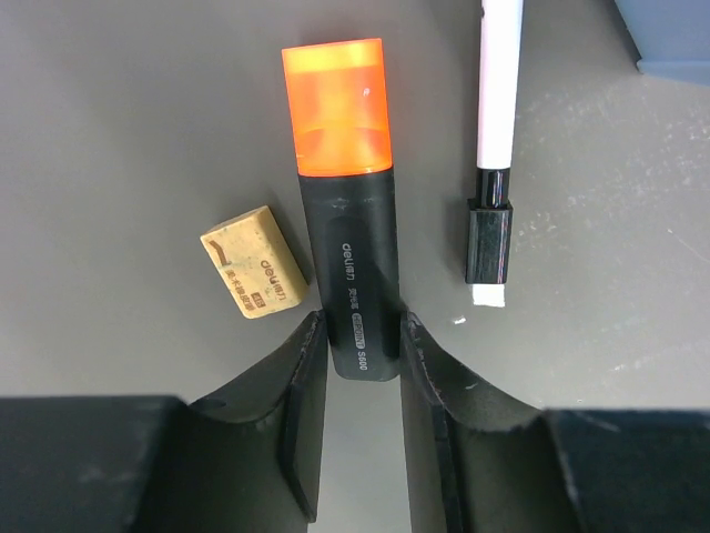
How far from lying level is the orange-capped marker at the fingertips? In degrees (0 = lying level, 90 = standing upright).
3°
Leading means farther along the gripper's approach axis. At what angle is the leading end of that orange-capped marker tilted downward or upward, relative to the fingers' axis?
Upward by 68°
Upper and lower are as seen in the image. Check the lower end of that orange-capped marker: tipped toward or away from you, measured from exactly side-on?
Away from me
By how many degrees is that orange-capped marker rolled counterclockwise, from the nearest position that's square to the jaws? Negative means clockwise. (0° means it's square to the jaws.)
5
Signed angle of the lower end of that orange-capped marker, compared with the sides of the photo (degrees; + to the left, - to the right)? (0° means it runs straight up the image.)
-6
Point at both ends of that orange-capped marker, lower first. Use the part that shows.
x=370, y=381 and x=334, y=42
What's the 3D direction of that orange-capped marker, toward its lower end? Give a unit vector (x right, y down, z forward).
x=0.09, y=0.89, z=0.45
